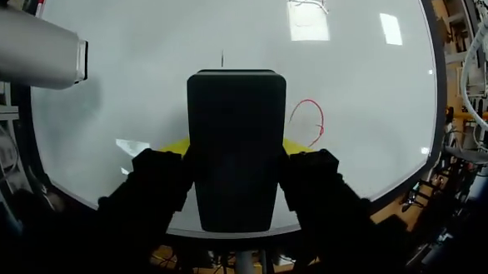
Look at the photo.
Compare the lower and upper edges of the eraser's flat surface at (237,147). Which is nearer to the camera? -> Upper.
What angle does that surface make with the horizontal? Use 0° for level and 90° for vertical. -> 7 degrees.
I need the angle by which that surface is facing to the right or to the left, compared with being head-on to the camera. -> Right by 1 degree.
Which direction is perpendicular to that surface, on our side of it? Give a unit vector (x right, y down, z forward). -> (0.05, 0.38, -0.92)
